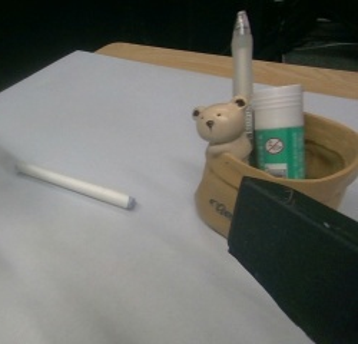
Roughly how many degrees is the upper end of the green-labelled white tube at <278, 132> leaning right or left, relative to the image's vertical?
3° left.
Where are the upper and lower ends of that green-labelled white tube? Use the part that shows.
<275, 85> and <280, 179>
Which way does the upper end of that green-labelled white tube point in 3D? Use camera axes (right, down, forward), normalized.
(-0.07, -0.99, -0.11)
